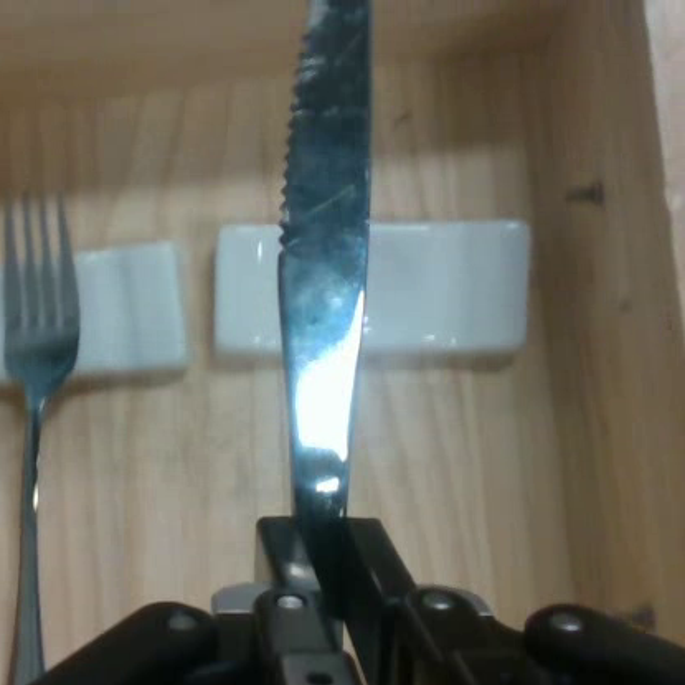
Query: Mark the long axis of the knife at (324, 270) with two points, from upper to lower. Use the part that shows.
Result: (334, 0) and (317, 521)
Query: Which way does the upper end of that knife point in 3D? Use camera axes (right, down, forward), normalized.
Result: (0.03, -1.00, -0.01)
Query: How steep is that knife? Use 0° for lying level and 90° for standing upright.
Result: 9 degrees
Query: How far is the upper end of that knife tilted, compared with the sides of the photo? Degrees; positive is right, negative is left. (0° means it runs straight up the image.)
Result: 2
